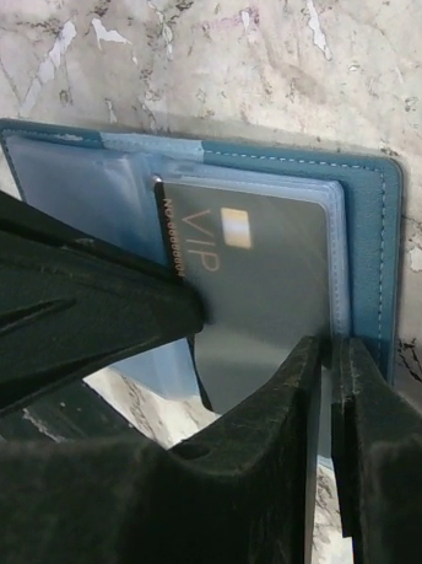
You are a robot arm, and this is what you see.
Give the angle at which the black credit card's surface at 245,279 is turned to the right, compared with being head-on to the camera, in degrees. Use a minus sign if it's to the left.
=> -41
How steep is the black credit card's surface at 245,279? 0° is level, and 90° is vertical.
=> 7°.
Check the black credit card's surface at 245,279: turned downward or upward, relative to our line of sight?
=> Down.
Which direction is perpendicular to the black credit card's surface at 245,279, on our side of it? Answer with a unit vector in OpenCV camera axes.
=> (-0.66, 0.38, -0.66)
